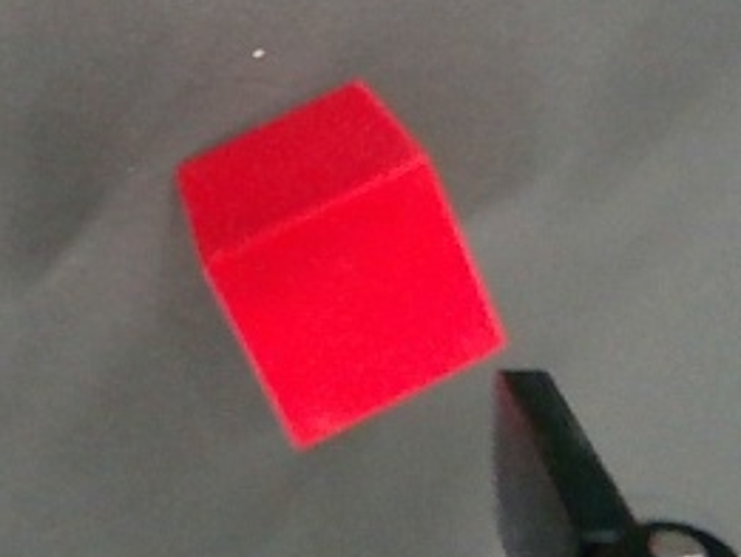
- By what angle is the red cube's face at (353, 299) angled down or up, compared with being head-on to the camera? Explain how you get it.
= Normal (right, down, forward): (0.25, 0.36, -0.90)
Result: Down by 23 degrees
